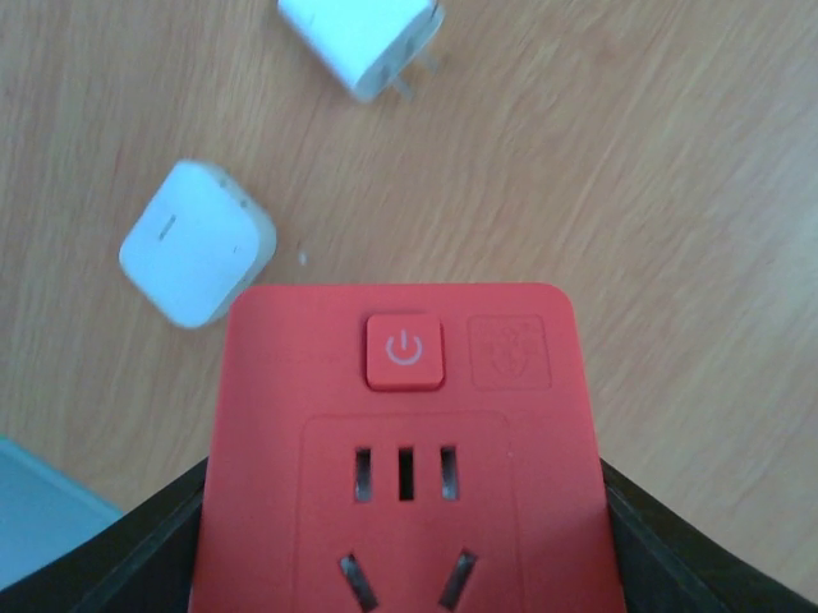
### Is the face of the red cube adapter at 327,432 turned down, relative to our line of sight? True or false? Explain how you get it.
Normal (right, down, forward): (0.04, -0.40, -0.92)
Result: false

